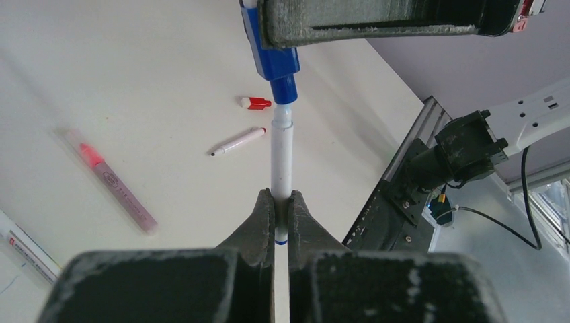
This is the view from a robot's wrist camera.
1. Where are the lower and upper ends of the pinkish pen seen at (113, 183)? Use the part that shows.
(154, 230) and (68, 131)
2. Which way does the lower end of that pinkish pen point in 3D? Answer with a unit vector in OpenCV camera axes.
(0.67, 0.74, -0.06)
